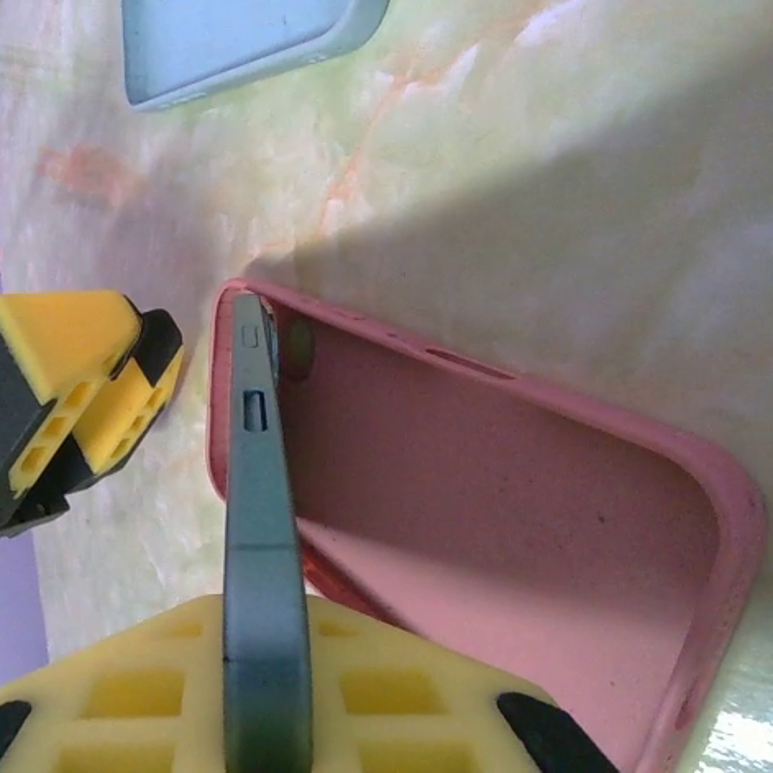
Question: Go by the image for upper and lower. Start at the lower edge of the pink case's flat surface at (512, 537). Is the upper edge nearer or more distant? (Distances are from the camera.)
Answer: nearer

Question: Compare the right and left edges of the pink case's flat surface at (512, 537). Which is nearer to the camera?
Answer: the right edge

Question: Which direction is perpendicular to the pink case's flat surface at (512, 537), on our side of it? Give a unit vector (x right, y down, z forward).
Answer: x=-0.72, y=0.10, z=-0.69

